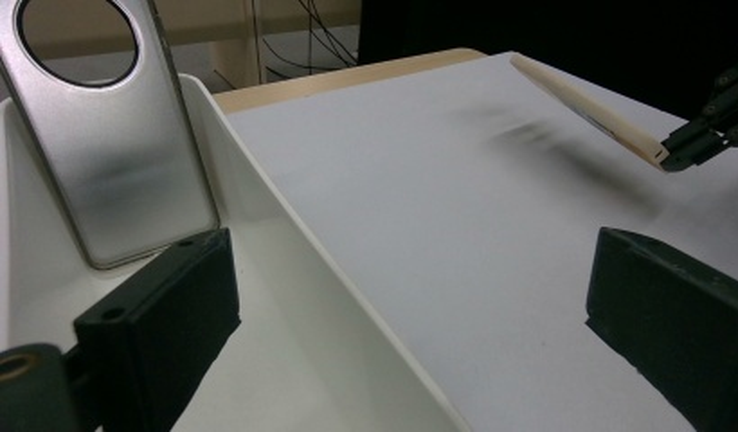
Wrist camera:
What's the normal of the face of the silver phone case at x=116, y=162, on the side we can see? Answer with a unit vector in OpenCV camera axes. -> (0.51, 0.21, -0.84)
